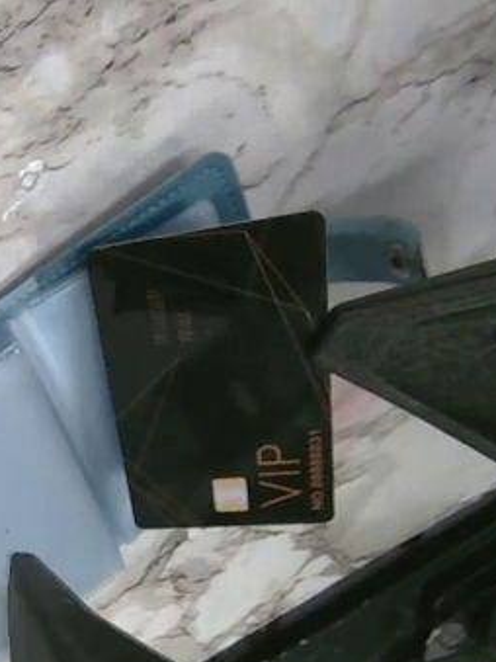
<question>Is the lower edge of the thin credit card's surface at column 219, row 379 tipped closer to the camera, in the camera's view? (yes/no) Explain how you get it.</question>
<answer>Normal (right, down, forward): (-0.07, 0.36, -0.93)
Result: No.</answer>
